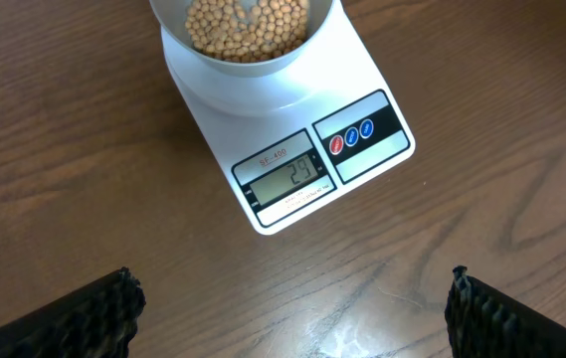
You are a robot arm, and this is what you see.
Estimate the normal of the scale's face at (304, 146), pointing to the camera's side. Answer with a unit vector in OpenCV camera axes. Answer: (0.09, -0.03, -1.00)
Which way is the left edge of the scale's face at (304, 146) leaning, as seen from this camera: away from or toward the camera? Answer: toward
